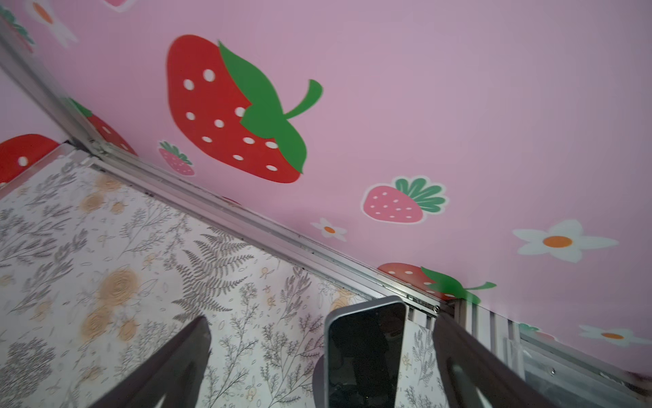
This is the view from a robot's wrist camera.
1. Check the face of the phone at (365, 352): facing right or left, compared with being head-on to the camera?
Right.
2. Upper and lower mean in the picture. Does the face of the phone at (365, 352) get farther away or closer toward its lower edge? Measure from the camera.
Farther away.
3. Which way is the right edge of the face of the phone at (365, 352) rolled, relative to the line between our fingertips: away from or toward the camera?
Away.
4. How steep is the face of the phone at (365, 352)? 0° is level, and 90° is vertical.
48°.
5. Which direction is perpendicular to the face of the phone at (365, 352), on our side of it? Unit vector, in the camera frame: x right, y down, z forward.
[0.29, 0.30, -0.91]
